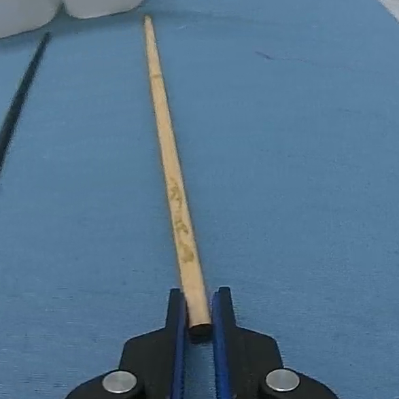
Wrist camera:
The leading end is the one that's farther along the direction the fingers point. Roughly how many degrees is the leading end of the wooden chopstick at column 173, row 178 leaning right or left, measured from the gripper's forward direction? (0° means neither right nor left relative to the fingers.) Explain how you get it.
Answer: Ends: upper column 145, row 15; lower column 204, row 340
Axis, lower to upper (right, down, forward): (-0.17, -0.72, 0.67)
Fingers: (0.00, -0.27, 0.96)
Result: left by 11 degrees
